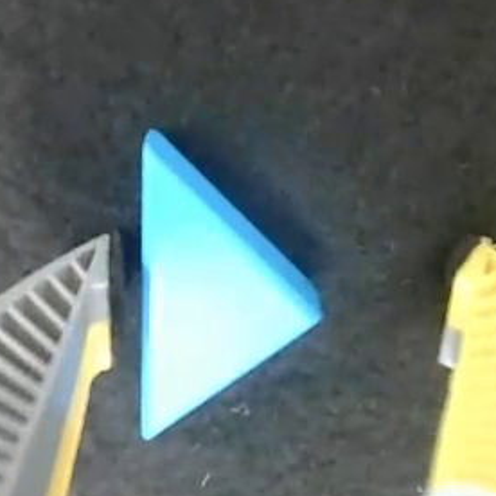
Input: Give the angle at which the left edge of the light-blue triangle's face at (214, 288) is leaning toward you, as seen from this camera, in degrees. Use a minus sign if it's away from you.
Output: 0
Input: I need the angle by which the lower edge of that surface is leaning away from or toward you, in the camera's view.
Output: Away from me by 28 degrees
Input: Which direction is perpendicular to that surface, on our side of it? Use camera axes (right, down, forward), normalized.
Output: [0.04, 0.42, -0.91]
